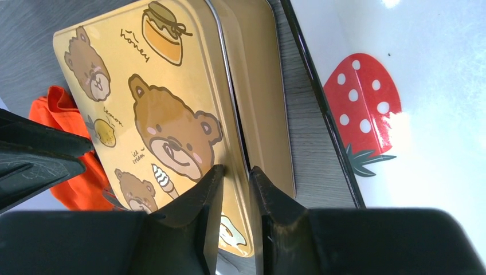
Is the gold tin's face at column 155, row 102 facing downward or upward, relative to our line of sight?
Downward

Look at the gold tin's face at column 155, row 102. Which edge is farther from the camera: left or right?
The left edge

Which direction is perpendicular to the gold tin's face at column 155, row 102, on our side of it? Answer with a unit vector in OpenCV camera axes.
[-0.53, 0.45, -0.72]

